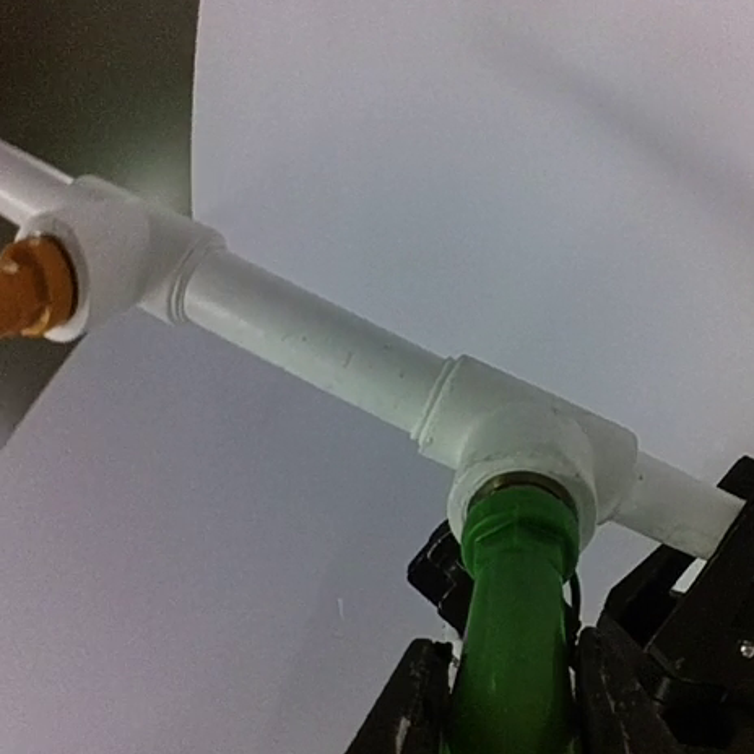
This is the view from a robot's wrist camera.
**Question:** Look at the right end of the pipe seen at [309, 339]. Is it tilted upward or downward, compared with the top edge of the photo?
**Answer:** downward

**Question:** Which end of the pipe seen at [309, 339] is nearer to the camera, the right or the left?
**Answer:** the right end

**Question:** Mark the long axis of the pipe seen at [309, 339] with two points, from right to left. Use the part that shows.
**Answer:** [430, 401] and [189, 276]

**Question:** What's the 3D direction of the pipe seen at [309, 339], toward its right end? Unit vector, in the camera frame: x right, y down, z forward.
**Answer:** (0.89, 0.45, -0.11)

